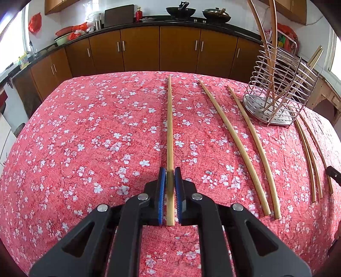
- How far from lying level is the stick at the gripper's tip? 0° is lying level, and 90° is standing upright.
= 0 degrees
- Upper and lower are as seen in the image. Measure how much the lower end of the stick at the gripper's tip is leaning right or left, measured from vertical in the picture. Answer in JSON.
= {"direction": "none", "degrees": 0}
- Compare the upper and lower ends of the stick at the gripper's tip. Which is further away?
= upper
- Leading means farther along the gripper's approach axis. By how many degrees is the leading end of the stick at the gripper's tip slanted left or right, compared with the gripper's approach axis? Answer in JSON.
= {"direction": "none", "degrees": 0}
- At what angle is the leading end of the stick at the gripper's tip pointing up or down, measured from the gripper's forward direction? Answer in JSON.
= {"direction": "up", "degrees": 36}
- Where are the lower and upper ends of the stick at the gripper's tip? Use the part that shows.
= column 170, row 225 and column 169, row 76
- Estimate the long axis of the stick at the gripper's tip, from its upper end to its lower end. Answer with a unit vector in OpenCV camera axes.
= x=0.01, y=0.78, z=-0.63
